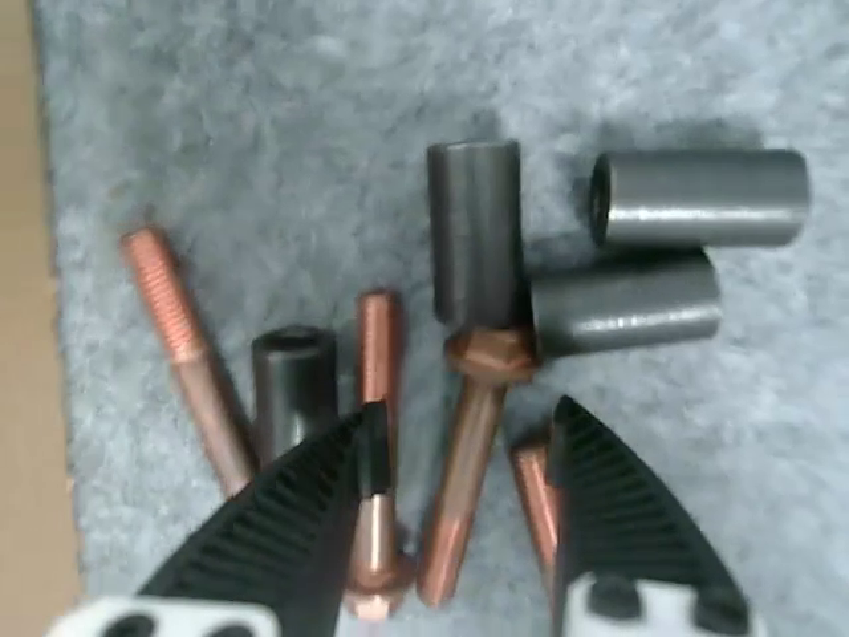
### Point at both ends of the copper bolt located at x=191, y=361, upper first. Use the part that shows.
x=138, y=228 and x=241, y=490

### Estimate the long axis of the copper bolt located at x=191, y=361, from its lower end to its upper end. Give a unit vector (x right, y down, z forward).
(-0.33, -0.94, -0.11)

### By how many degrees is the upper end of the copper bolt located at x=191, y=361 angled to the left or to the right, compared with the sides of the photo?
22° left

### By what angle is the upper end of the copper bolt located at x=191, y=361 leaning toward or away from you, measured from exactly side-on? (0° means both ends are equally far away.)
3° toward

